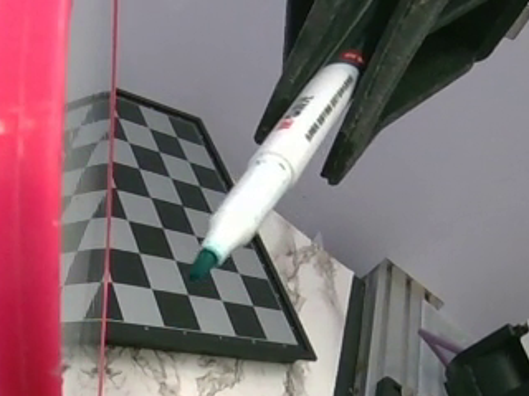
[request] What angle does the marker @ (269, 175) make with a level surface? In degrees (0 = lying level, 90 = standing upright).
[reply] 14°
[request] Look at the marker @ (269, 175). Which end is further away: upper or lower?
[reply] upper
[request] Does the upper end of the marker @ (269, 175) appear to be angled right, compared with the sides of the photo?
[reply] yep
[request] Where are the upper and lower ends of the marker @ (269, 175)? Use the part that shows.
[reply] (359, 51) and (193, 281)
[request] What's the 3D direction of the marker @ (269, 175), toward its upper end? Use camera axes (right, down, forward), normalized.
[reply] (0.35, -0.51, 0.79)
